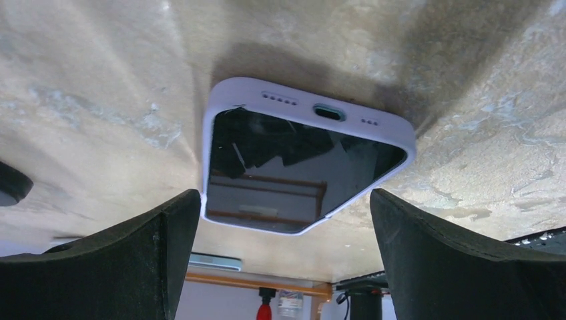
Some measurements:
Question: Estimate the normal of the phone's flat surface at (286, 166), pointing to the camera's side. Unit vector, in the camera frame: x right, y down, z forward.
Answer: [-0.10, 0.88, -0.46]

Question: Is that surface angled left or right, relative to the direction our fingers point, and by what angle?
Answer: Left by 5 deg.

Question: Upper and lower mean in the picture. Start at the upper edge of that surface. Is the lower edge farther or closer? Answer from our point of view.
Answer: Farther.

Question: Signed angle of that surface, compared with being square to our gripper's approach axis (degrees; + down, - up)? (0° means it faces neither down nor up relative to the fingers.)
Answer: 12

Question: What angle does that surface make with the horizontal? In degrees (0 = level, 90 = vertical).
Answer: 1 deg.

